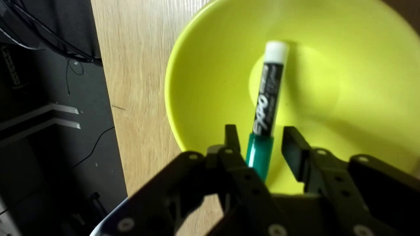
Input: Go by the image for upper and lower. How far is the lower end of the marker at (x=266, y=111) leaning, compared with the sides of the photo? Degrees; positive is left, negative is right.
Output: 9
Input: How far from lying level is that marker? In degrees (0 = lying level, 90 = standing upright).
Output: 27°.
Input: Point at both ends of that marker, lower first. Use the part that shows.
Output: (x=255, y=179) and (x=278, y=41)
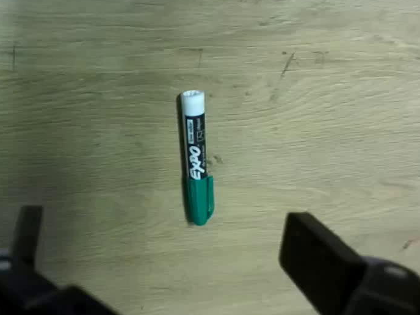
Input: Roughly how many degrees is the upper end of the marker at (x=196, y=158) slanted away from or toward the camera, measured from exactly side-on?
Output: Toward by 21°.
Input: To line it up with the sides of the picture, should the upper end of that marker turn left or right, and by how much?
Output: Turn it right by 4°.
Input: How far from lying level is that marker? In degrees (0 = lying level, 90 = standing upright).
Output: 3°.
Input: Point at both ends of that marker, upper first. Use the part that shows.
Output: (x=191, y=90) and (x=201, y=225)
